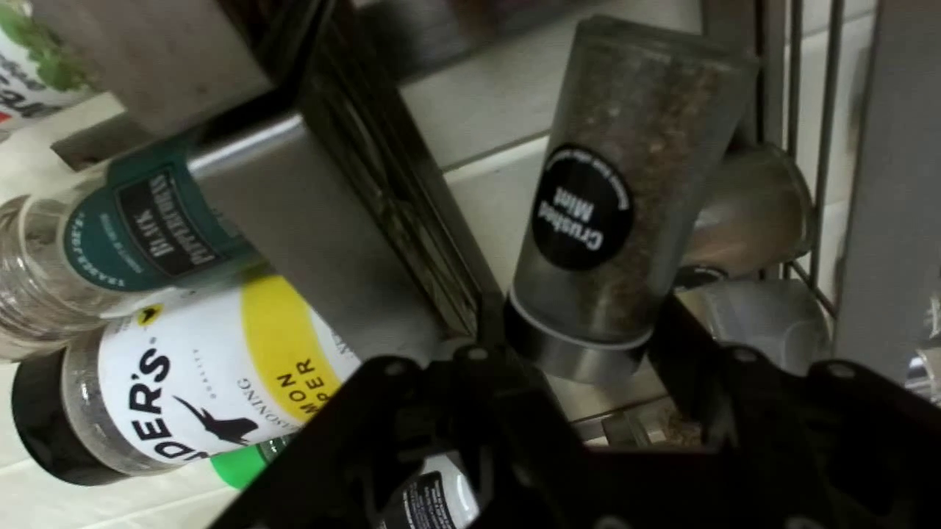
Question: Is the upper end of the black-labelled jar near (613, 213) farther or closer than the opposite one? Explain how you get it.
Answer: Ends: upper (674, 31); lower (559, 376)
Axis, lower to upper (right, down, forward): [0.19, -0.88, -0.44]
Result: Closer

